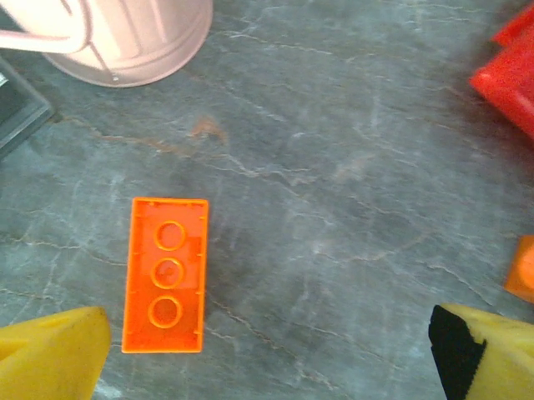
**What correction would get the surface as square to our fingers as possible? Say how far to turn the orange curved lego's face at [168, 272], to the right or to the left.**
Turn it to the left by 15 degrees.

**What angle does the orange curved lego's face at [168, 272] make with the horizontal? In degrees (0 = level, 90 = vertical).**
4 degrees.

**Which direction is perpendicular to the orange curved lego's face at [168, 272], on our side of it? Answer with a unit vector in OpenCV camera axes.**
[0.20, -0.15, -0.97]

